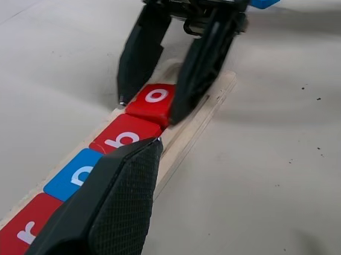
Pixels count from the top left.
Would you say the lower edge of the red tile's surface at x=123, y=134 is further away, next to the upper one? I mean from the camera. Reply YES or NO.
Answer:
NO
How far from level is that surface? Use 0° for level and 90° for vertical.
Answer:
1°
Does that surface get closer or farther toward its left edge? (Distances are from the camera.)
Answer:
farther
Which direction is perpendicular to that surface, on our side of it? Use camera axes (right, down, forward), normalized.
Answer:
[-0.18, -0.71, -0.68]
